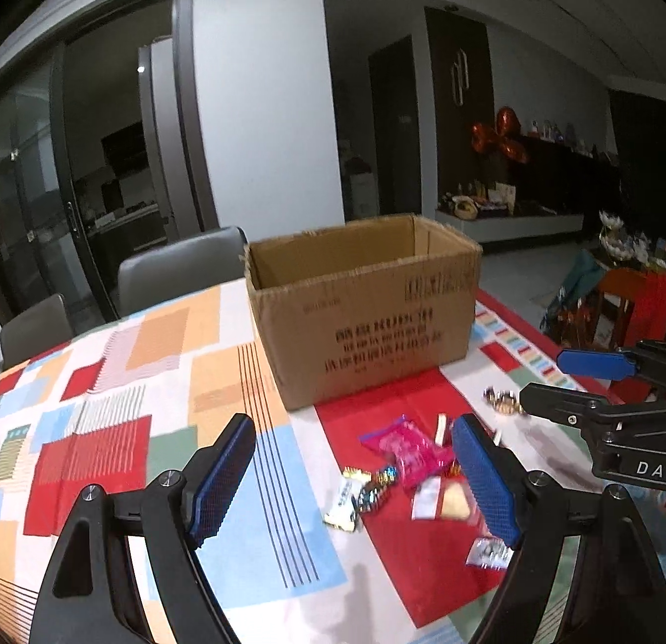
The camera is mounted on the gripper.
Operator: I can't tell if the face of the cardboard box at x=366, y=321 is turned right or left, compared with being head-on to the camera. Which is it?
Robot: right
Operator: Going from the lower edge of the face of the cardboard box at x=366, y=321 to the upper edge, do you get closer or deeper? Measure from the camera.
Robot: closer
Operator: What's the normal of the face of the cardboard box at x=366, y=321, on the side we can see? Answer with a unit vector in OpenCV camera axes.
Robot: x=0.26, y=0.53, z=-0.81
